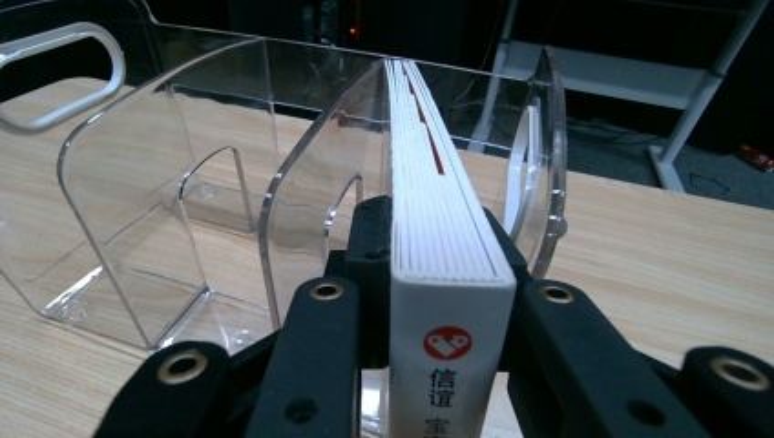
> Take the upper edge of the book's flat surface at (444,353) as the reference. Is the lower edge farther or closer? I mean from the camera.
farther
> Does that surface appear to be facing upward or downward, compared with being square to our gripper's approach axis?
downward
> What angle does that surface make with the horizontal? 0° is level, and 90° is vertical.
78°
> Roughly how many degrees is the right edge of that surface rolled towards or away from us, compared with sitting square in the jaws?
0°
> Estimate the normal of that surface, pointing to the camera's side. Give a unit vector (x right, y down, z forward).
(0.01, 0.48, -0.88)
